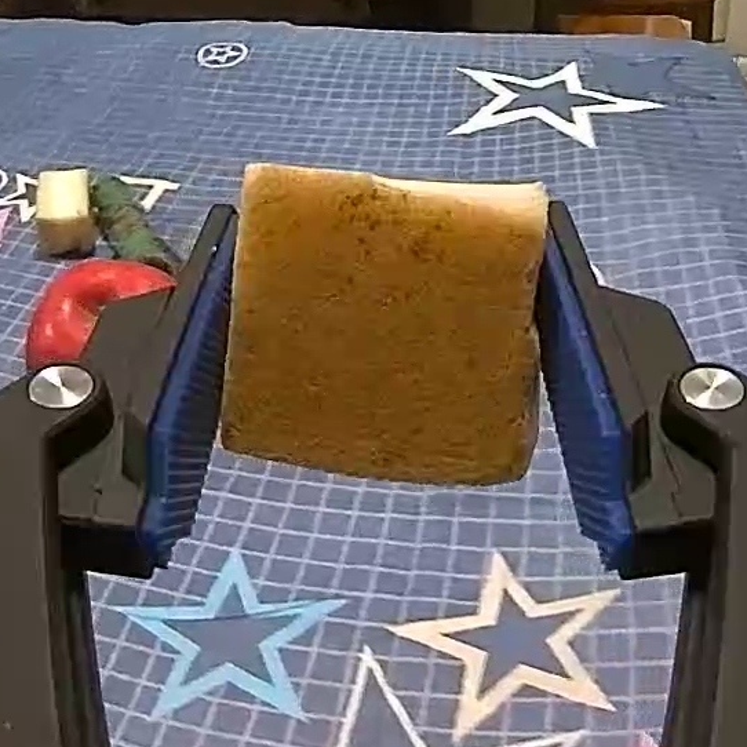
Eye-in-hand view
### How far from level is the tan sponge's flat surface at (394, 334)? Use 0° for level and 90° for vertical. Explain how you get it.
Normal (right, down, forward): x=-0.05, y=0.23, z=-0.97
Up: x=-0.05, y=-0.72, z=-0.69
Result: 59 deg

